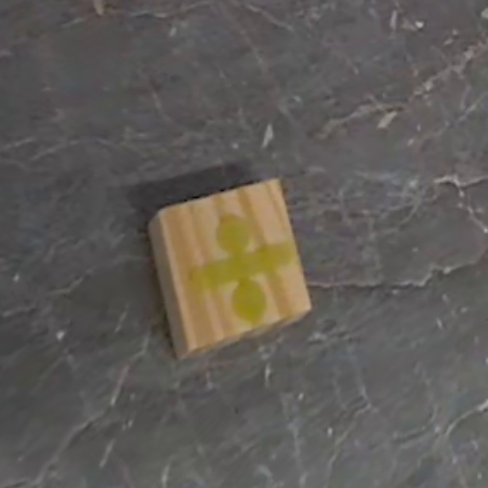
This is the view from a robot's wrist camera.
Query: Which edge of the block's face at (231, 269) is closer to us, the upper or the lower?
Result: lower
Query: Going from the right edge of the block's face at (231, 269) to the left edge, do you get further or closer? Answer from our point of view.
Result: closer
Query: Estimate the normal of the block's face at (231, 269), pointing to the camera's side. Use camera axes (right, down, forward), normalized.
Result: x=0.25, y=-0.24, z=-0.94
